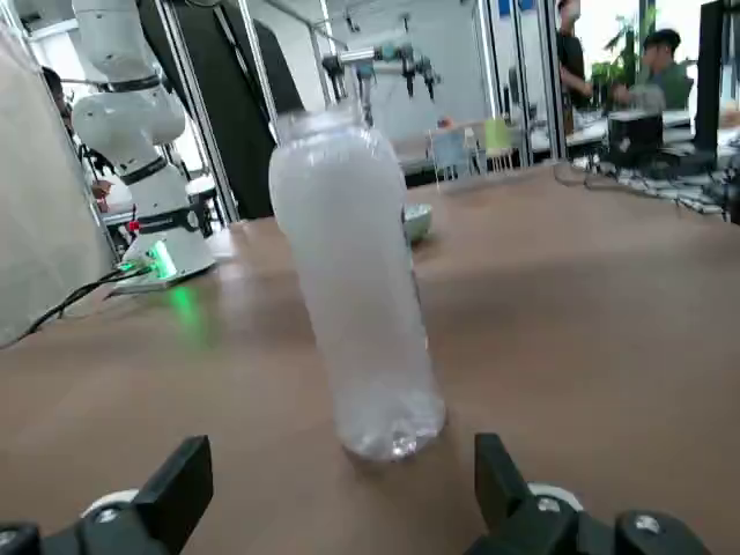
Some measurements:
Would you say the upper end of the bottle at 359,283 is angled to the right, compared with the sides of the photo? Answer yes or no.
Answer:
No
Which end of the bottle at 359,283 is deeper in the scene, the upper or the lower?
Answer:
Lower
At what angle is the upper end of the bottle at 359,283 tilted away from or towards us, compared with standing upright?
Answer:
Away by 1 degree
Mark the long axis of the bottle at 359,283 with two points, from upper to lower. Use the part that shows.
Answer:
322,107 and 396,459
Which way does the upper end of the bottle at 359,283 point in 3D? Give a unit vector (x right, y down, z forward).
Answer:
[-0.19, -0.94, -0.28]
